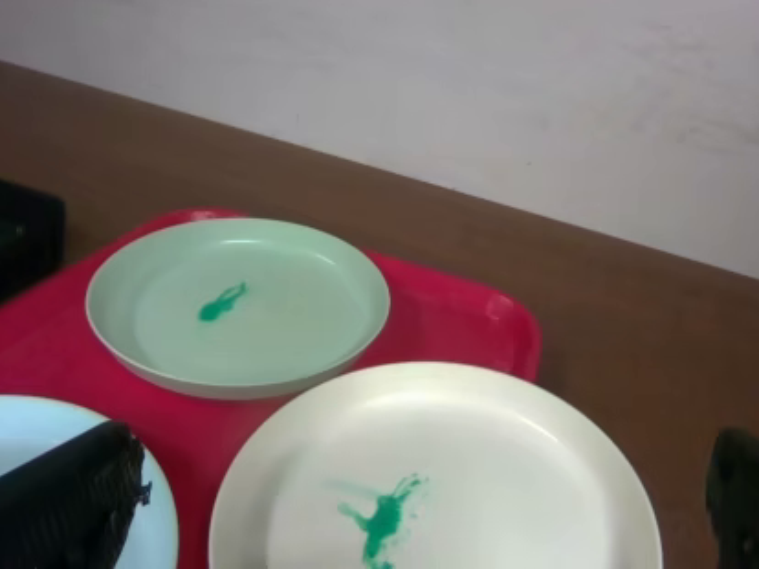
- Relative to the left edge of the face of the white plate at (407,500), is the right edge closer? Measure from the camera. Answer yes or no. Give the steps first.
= Normal (right, down, forward): [0.11, -0.81, -0.57]
Result: no
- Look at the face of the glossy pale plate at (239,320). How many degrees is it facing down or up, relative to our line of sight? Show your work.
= Normal (right, down, forward): [0.13, -0.81, -0.57]
Result: up by 51°
